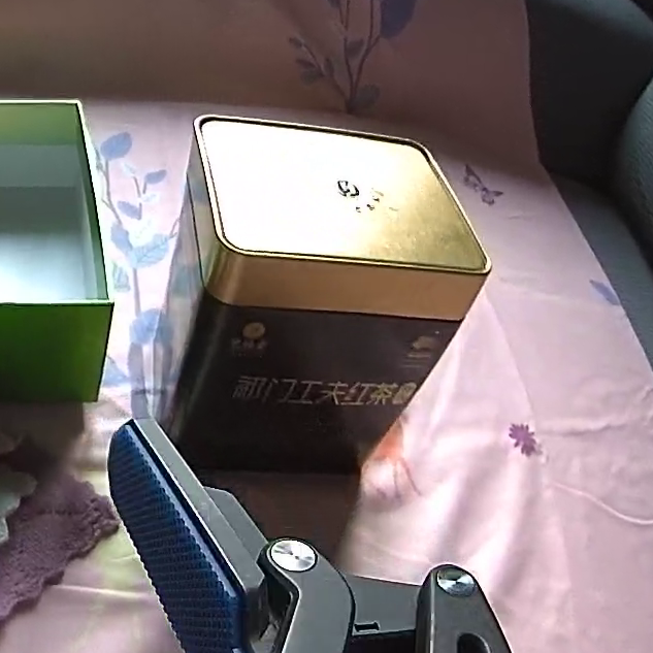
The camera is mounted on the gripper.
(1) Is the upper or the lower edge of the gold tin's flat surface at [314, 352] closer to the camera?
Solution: upper
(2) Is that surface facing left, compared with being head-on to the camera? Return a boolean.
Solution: false
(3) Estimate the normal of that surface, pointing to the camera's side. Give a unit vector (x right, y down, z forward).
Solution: [0.20, 0.74, -0.64]
